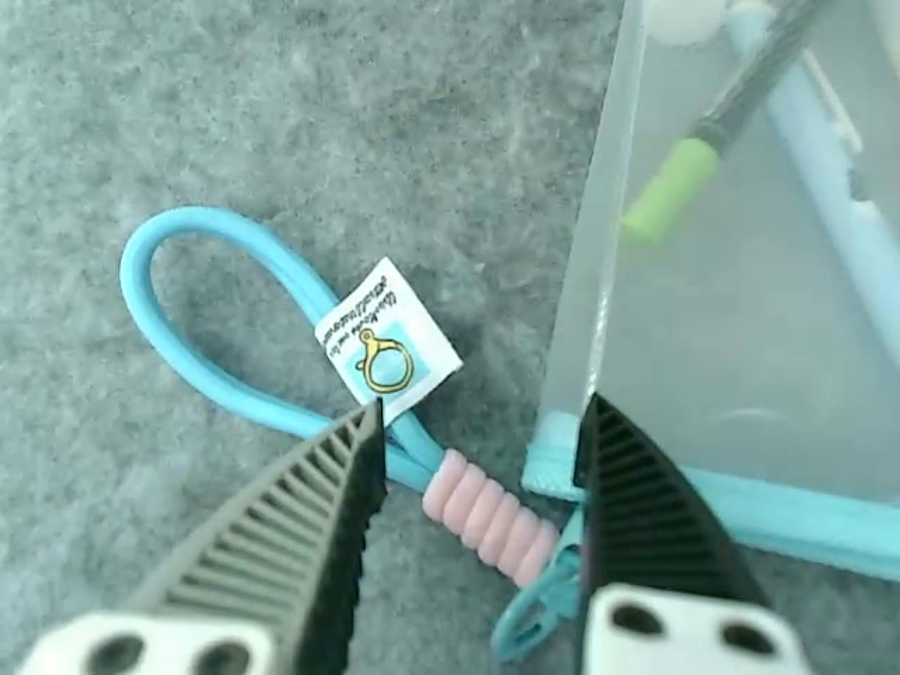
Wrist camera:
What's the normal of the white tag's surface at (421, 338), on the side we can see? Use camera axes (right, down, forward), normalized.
x=-0.20, y=-0.17, z=-0.96

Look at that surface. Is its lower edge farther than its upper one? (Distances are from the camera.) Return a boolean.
false

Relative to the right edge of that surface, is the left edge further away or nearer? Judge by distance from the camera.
further away

